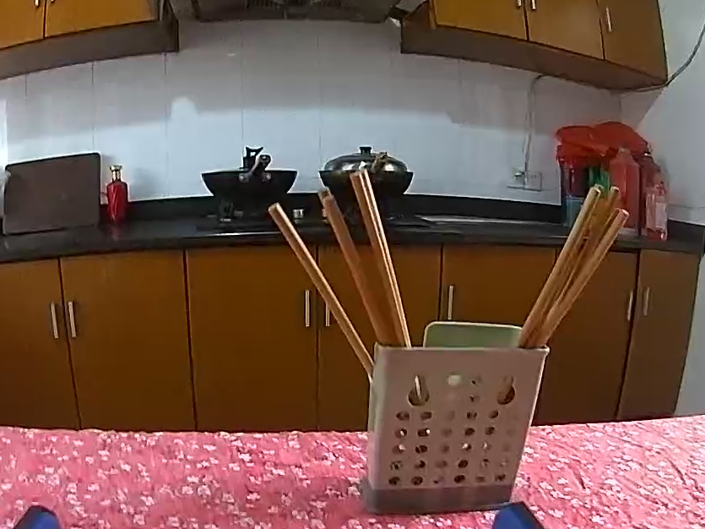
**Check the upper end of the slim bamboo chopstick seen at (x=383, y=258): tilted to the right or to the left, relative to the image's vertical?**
left

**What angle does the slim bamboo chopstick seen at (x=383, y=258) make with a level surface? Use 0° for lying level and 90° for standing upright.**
66°

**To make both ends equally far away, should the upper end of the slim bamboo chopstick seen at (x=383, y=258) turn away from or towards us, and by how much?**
turn it 24° away from us

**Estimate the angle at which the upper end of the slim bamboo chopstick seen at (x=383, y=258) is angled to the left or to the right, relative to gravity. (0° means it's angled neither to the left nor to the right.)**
17° left

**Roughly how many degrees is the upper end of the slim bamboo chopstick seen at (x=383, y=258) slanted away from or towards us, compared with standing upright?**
17° towards

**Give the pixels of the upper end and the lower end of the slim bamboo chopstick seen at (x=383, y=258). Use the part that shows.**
(x=357, y=169) and (x=407, y=347)

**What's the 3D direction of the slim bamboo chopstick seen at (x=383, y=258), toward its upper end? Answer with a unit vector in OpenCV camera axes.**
x=-0.27, y=-0.88, z=-0.38

